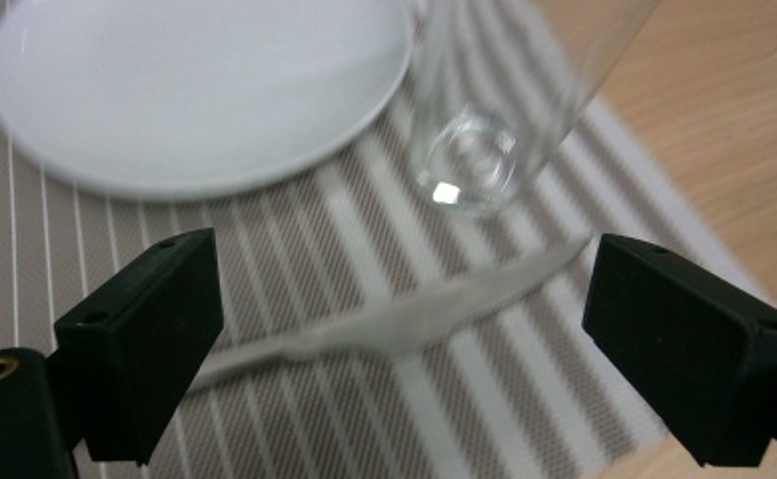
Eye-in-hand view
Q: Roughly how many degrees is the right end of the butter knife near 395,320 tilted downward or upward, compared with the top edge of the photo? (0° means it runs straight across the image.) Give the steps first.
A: Ends: right 605,257; left 188,380
Result: up by 16°
